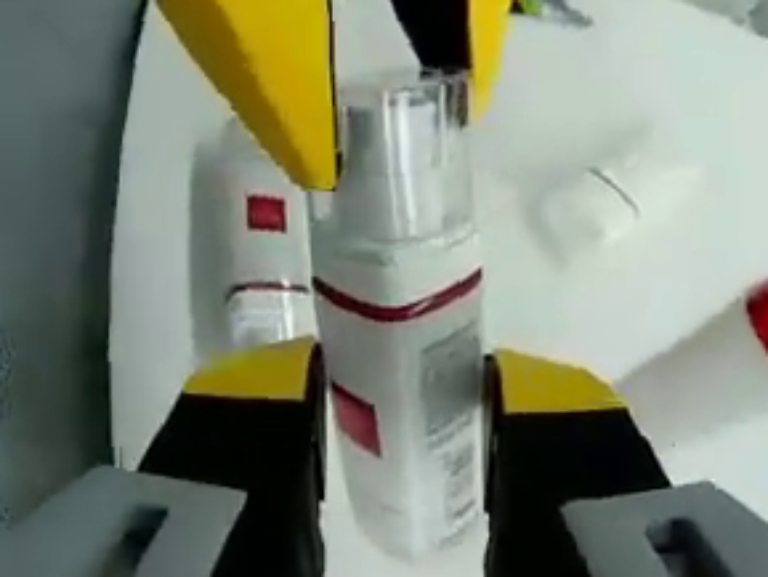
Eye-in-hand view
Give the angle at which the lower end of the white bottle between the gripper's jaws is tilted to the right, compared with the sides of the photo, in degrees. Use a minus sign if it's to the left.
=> 4
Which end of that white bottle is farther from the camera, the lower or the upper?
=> the lower end
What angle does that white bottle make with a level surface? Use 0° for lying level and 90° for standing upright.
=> 50°
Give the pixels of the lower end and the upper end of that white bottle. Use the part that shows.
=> x=421, y=556 and x=385, y=79
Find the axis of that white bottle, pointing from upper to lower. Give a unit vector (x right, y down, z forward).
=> (0.07, 0.88, 0.48)
